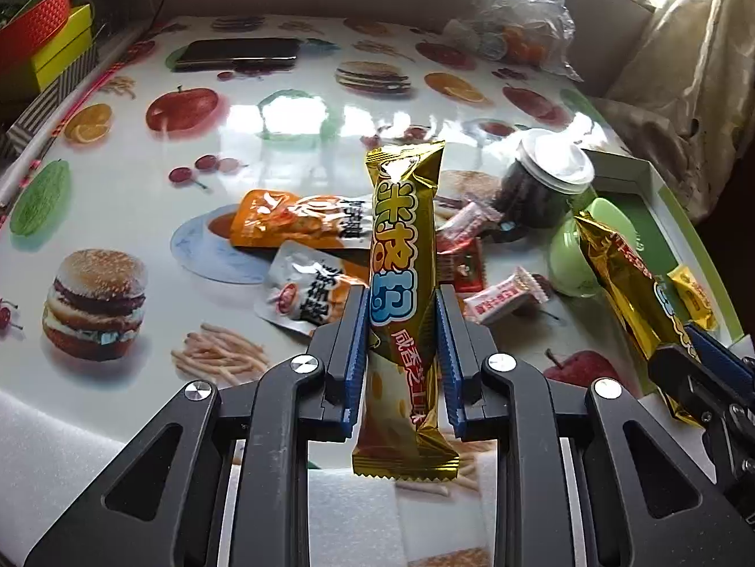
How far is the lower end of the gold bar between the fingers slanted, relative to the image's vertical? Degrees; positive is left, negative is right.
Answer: 0
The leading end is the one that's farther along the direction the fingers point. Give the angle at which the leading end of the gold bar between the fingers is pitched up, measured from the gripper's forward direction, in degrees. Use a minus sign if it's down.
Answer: 46
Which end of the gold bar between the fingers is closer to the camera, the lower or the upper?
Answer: Lower.
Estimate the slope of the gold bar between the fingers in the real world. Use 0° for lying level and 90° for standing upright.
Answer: 13°.
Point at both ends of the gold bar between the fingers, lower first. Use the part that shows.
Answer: [402, 482] and [405, 139]
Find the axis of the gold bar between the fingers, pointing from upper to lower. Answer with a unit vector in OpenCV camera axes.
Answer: (-0.03, 0.96, -0.29)
